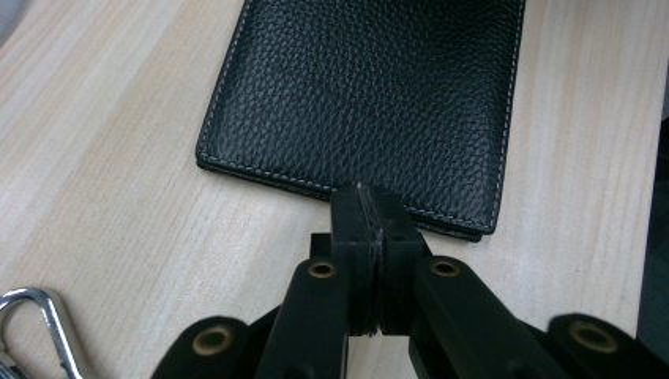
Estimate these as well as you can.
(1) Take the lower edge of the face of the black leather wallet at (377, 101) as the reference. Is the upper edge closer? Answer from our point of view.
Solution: No
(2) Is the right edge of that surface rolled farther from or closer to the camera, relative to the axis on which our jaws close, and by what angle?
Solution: 3 deg farther from the camera
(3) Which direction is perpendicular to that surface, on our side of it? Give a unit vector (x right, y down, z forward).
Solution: x=0.06, y=-0.27, z=-0.96
